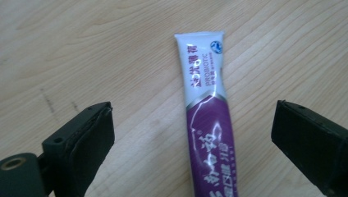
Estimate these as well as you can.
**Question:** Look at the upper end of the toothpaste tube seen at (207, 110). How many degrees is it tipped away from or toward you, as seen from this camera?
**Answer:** away from me by 11°

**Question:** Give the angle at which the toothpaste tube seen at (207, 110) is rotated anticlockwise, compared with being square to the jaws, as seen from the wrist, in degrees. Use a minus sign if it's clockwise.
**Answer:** 4

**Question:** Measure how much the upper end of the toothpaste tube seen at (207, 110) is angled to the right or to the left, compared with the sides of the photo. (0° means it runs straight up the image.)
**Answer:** to the left by 6°

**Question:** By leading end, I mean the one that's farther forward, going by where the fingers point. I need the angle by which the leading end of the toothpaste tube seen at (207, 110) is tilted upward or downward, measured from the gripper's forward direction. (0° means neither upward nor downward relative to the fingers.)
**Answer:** upward by 59°

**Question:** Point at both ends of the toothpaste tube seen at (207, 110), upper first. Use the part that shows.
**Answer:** (199, 30) and (216, 196)

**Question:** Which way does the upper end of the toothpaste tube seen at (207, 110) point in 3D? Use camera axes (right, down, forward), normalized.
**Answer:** (-0.05, -0.97, 0.24)

